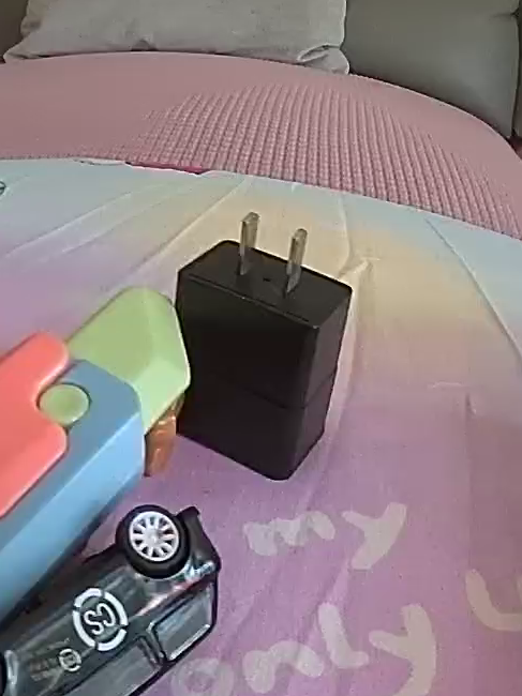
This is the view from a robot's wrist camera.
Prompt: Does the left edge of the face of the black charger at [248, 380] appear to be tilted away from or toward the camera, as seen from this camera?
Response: away

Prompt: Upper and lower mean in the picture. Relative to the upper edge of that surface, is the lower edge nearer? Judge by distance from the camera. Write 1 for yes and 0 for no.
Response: 0

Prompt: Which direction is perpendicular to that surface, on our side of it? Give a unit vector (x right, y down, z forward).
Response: [-0.43, 0.39, -0.81]

